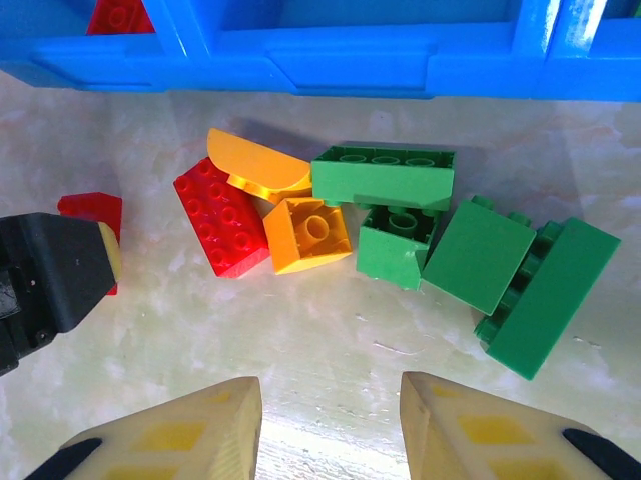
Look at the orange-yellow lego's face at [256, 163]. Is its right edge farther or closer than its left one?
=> Closer.
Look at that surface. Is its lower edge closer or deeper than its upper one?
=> Closer.
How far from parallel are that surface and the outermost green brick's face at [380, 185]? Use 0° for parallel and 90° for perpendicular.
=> 31°.
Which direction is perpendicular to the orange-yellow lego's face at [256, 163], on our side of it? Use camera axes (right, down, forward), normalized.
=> (-0.32, -0.12, -0.94)
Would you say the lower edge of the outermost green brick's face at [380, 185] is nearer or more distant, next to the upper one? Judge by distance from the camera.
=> More distant.
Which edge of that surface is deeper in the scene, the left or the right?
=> Left.
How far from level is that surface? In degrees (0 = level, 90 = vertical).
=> 31°.
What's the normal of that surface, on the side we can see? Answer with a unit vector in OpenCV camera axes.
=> (-0.33, 0.40, -0.86)
